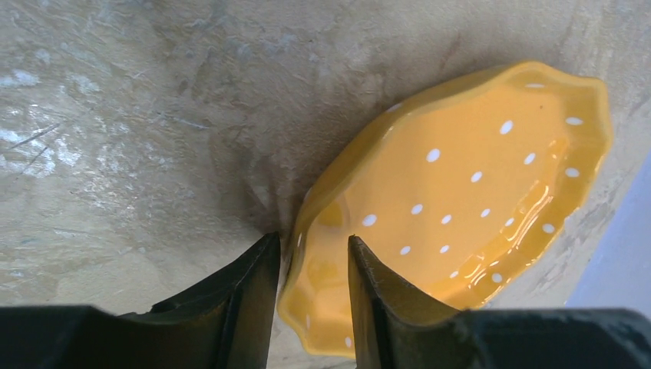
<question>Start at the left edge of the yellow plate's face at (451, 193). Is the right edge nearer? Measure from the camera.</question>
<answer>nope</answer>
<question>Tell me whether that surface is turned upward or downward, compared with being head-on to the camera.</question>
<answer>down</answer>
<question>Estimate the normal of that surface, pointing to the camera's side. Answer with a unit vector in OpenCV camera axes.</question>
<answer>x=0.37, y=0.57, z=-0.73</answer>
